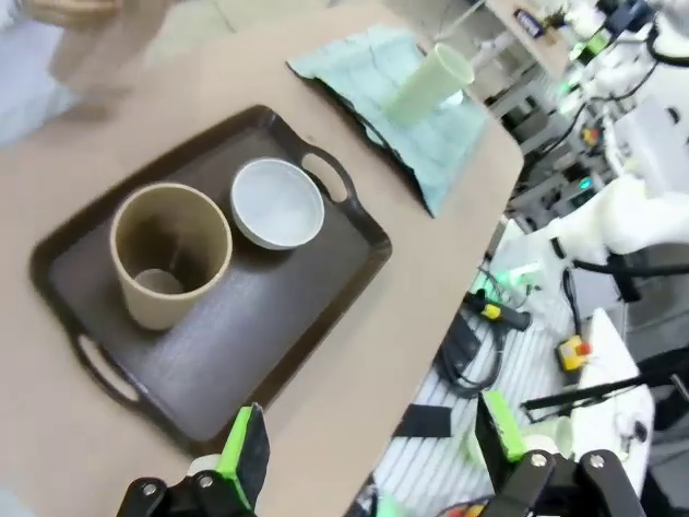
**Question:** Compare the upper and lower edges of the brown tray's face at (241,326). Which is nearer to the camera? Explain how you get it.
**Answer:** Normal (right, down, forward): (0.51, -0.35, -0.79)
Result: lower

